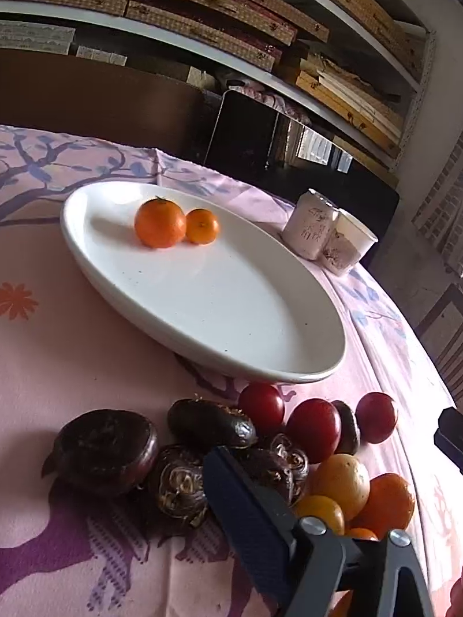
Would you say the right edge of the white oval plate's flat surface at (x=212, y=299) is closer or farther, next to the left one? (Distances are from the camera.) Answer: farther
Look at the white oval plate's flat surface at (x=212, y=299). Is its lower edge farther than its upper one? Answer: no
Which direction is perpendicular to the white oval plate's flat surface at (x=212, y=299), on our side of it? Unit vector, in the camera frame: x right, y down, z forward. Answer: (0.48, -0.73, -0.49)
